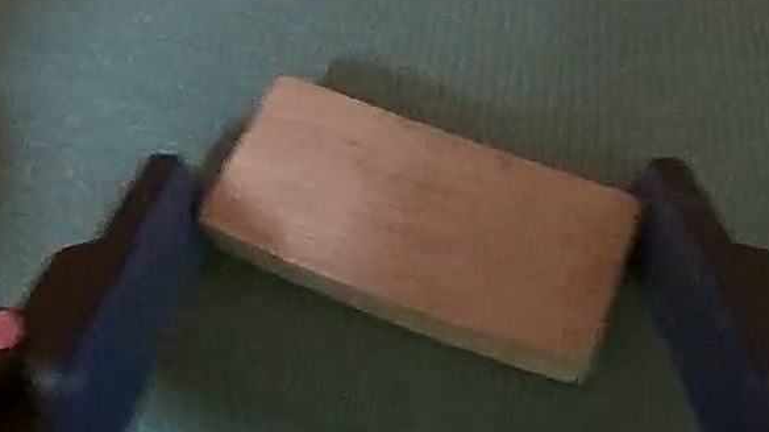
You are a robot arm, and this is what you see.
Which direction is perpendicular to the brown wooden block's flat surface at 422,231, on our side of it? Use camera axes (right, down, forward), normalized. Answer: (-0.07, -0.30, -0.95)
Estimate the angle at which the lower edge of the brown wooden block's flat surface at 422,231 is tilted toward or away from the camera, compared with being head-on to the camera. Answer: 16° toward the camera
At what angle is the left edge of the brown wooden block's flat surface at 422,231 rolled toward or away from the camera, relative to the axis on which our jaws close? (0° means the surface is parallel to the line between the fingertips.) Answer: 2° away from the camera
